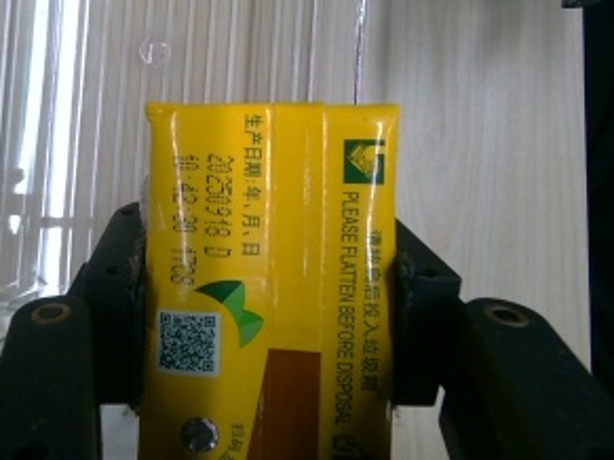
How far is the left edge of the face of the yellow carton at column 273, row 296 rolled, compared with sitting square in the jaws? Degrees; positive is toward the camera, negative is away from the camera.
0
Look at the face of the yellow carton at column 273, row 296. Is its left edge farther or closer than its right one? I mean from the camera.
Closer.
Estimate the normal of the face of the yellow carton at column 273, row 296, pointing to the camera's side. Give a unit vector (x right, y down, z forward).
[0.21, 0.02, -0.98]
